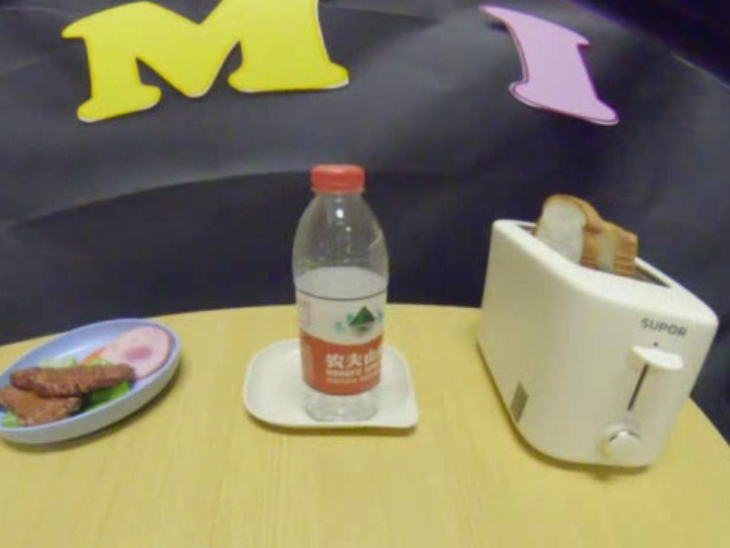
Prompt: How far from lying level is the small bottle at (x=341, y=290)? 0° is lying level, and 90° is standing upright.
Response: 86 deg

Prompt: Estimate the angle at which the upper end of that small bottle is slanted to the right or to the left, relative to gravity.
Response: right by 1 deg

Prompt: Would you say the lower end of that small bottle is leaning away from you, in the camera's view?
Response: yes

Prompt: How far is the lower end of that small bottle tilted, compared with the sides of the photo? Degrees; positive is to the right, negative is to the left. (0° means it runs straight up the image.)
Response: -1

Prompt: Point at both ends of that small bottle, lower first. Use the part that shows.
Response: (x=338, y=422) and (x=340, y=165)

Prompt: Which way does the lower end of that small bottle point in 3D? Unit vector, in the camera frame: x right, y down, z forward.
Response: x=-0.05, y=0.96, z=0.27

